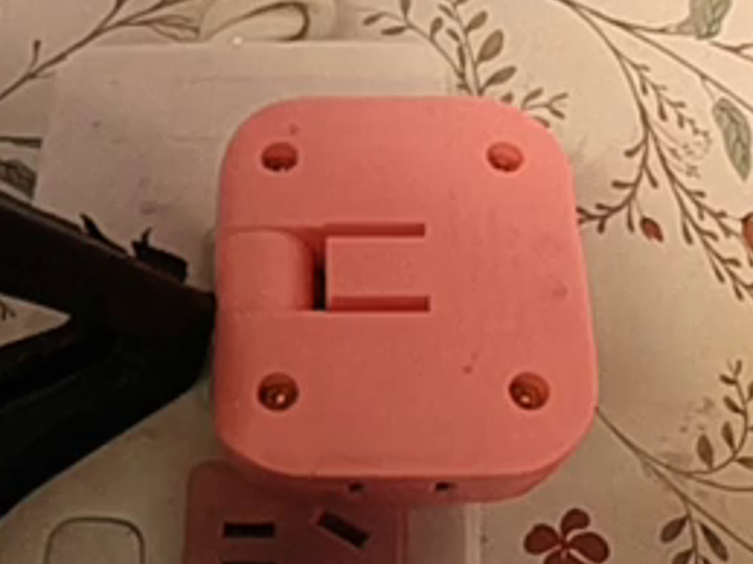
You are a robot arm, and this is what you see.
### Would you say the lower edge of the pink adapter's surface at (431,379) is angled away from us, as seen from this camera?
Nope

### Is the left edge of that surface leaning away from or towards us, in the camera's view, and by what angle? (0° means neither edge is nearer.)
5 degrees towards us

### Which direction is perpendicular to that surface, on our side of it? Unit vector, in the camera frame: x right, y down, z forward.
x=0.03, y=-0.45, z=-0.89

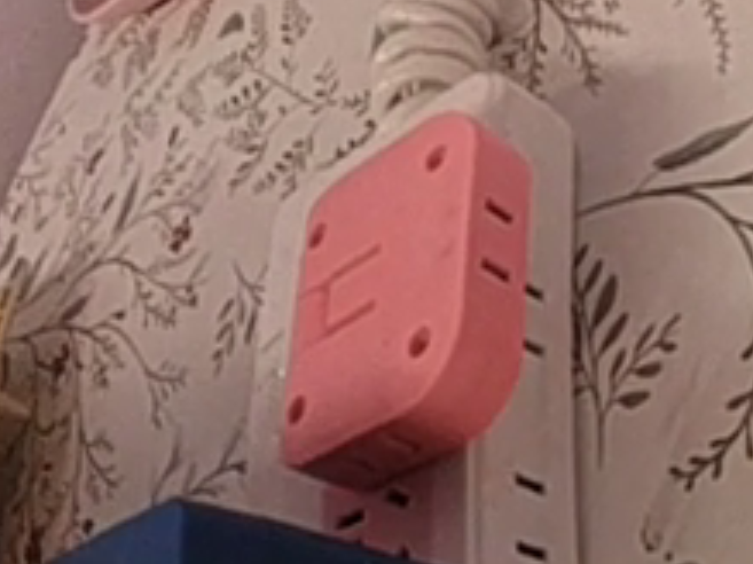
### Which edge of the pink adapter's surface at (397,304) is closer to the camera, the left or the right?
The right edge

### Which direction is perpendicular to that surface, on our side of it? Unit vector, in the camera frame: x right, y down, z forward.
x=-0.76, y=-0.39, z=-0.52

